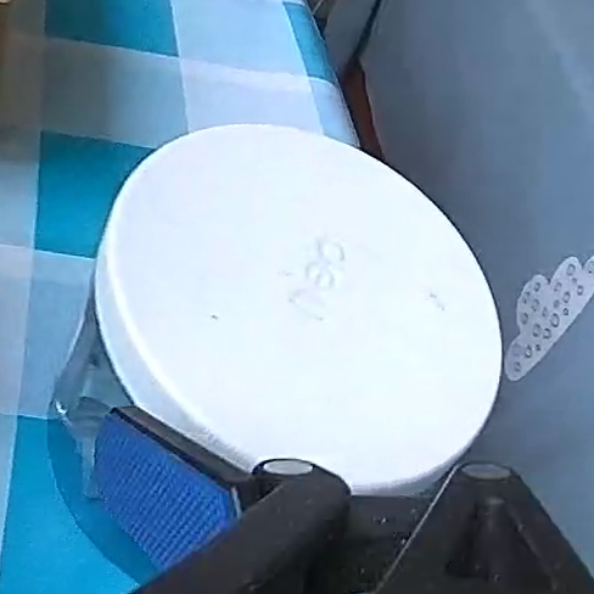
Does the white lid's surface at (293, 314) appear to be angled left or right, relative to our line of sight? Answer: right
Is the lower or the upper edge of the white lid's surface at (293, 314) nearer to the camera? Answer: lower
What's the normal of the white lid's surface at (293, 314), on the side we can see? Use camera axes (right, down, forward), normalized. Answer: (0.37, -0.58, -0.72)
